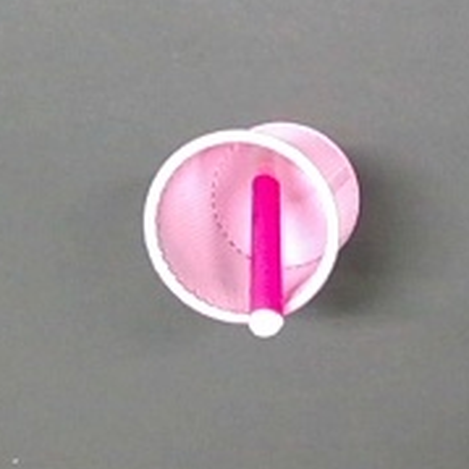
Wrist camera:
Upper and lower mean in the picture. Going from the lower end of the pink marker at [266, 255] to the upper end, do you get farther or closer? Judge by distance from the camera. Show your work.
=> Ends: upper [265, 174]; lower [267, 336]
Axis, lower to upper (right, down, forward): [0.01, -0.73, 0.68]
Result: Farther.
